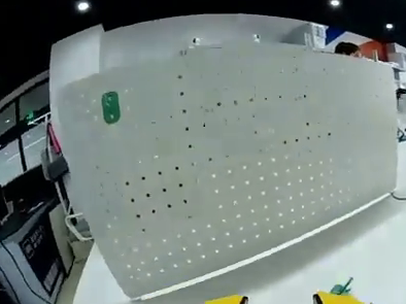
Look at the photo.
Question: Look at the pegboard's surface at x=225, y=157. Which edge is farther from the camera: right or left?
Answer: the right edge

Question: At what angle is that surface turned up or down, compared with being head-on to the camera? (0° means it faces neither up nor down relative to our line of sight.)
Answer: 7° down

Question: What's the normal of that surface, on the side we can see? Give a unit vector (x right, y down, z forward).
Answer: [0.18, 0.10, -0.98]

